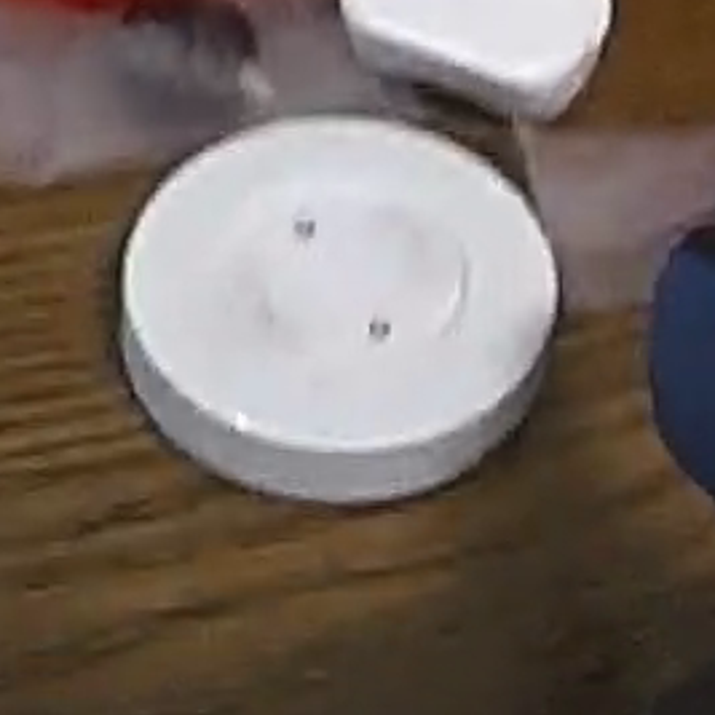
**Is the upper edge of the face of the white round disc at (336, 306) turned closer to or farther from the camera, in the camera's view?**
Farther from the camera

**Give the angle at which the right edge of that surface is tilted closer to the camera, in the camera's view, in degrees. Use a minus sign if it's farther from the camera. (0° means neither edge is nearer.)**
-5

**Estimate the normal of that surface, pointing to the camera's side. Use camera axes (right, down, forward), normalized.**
x=0.08, y=-0.58, z=-0.81

